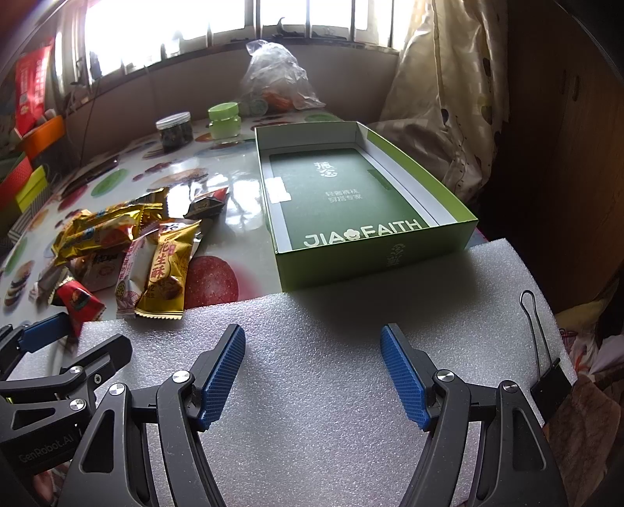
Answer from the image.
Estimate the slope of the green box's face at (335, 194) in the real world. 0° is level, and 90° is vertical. 1°.
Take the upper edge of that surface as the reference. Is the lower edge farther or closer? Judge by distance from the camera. Closer.
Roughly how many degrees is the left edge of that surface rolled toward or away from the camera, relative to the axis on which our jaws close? Away by 1°.
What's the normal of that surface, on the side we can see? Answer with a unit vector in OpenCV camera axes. x=-0.01, y=-0.69, z=-0.72
